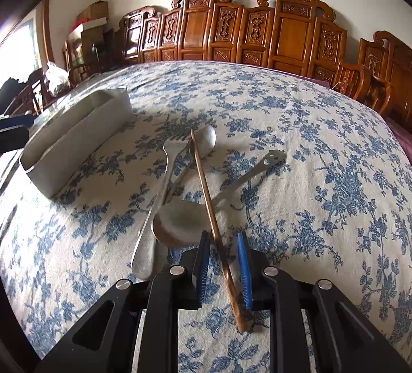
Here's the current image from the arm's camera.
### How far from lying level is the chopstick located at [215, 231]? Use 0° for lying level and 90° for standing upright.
2 deg

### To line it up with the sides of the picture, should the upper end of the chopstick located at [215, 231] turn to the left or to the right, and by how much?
Turn it right by 14 deg

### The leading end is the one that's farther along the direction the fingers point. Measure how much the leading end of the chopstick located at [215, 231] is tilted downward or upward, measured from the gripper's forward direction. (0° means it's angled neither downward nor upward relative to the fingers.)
Up by 41 deg

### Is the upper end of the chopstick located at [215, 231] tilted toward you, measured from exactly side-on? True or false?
False

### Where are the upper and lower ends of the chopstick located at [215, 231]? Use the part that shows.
[191, 129] and [243, 331]

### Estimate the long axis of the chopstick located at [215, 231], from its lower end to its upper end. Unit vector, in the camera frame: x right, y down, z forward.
[-0.19, -0.78, 0.59]

